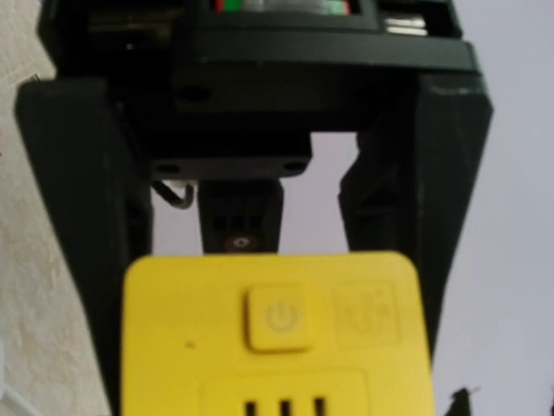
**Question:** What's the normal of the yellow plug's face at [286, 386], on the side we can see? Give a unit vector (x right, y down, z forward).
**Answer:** (0.11, -0.34, -0.94)

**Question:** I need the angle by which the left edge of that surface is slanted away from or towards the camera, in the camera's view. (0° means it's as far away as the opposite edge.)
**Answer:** 8 degrees towards

